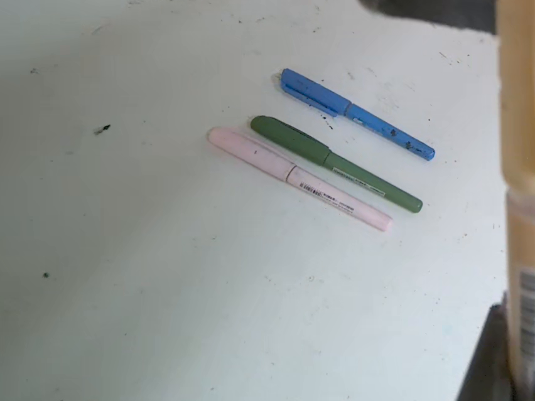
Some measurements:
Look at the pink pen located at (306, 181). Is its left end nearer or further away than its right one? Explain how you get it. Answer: Ends: left (210, 129); right (389, 226)
Axis, right to left (right, down, forward): (-0.83, -0.51, 0.24)
Result: further away
